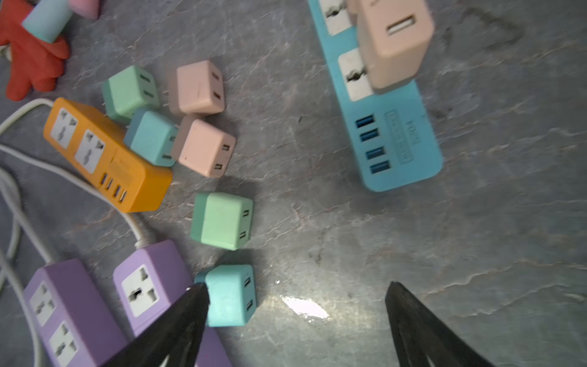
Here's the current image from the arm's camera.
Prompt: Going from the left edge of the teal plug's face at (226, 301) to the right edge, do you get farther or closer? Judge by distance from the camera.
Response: Closer

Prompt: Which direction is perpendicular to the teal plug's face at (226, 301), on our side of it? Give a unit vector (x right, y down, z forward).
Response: (-0.19, -0.05, -0.98)

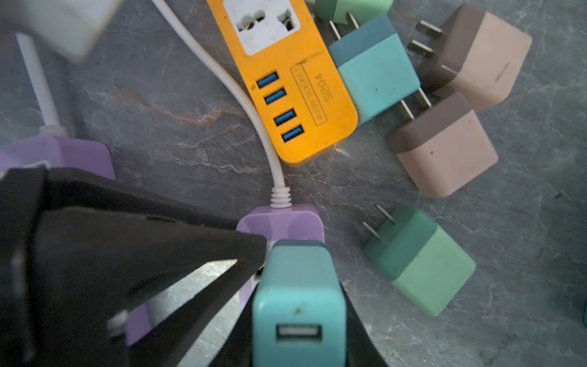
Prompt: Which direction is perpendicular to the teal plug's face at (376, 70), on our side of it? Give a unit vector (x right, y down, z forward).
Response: (-0.01, 0.05, -1.00)

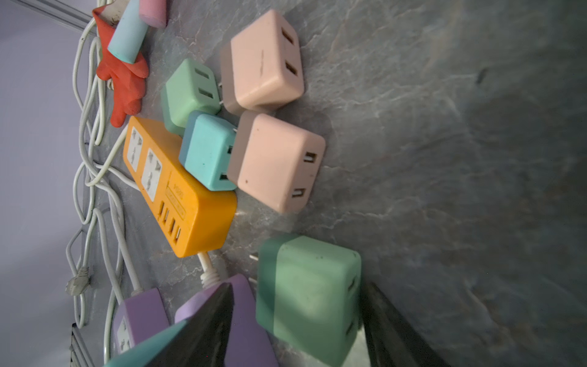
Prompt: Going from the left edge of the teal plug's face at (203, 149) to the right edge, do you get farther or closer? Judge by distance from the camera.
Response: Closer

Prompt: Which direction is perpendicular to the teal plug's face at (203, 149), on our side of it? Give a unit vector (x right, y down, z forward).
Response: (-0.55, 0.01, -0.84)

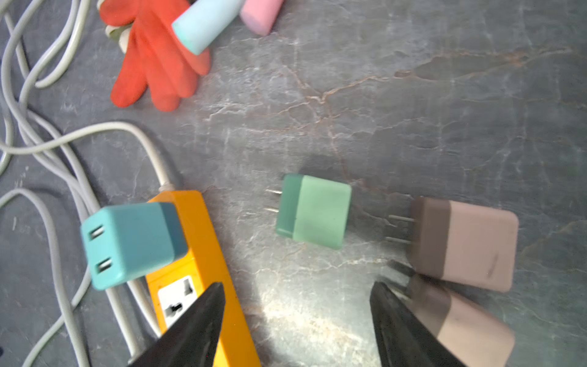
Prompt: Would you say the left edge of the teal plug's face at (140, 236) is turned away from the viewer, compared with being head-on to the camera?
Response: No

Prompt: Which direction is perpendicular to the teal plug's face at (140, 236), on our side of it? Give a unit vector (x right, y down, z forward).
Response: (0.86, -0.42, -0.29)

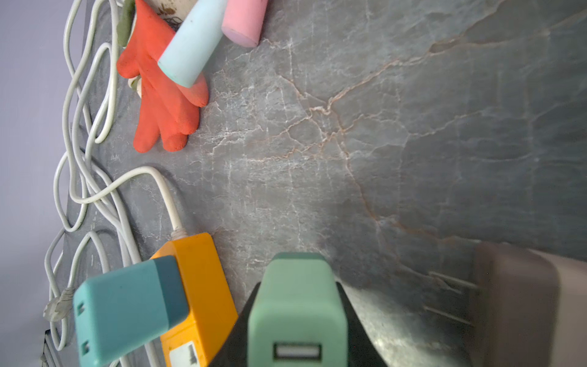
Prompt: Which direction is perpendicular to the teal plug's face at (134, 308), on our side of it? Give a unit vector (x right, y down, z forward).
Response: (0.72, -0.52, -0.47)

